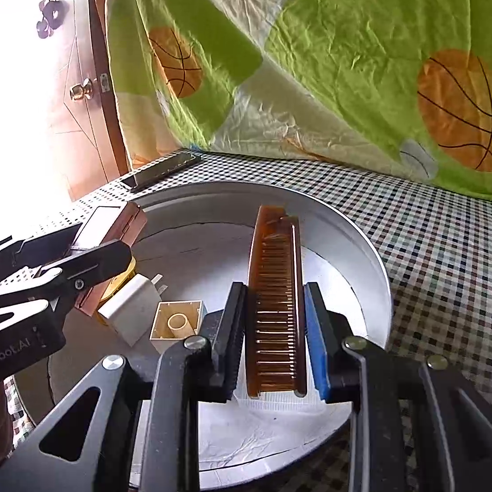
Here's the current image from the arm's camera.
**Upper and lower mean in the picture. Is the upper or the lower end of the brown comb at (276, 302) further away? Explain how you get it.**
Ends: lower (276, 397); upper (275, 206)
Axis, upper to lower (right, down, forward): [-0.06, 0.82, -0.56]
Result: Upper.

